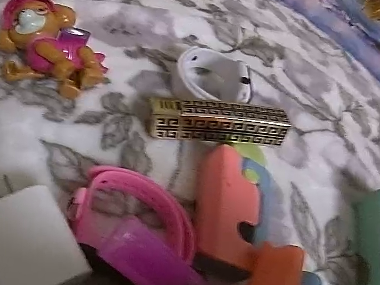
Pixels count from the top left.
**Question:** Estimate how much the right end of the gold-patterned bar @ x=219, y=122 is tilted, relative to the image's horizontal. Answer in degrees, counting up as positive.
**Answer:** -4

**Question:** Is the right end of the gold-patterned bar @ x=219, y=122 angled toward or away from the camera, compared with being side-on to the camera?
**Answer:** away

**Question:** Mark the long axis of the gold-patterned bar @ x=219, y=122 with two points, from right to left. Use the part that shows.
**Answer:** x=290, y=129 and x=148, y=120

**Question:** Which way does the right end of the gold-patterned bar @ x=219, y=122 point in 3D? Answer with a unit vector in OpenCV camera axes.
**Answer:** x=0.98, y=0.01, z=0.19

